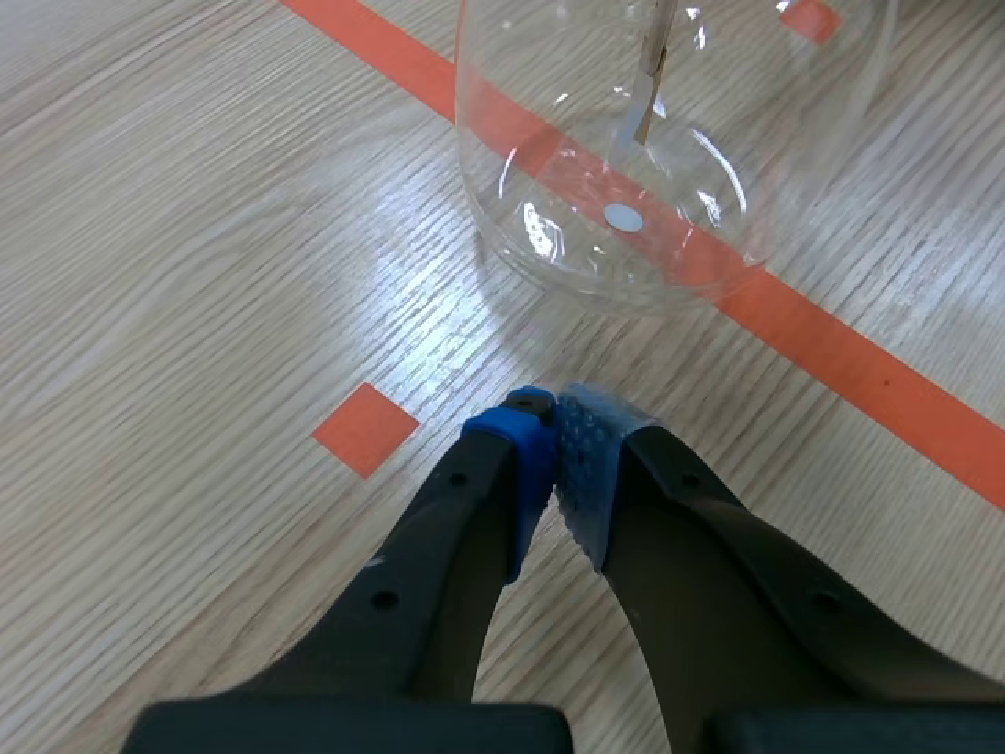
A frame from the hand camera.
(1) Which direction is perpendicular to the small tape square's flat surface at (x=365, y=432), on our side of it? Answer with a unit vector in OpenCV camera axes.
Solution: (-0.03, -0.42, -0.91)
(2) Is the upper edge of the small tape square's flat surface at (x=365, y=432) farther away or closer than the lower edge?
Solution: farther away
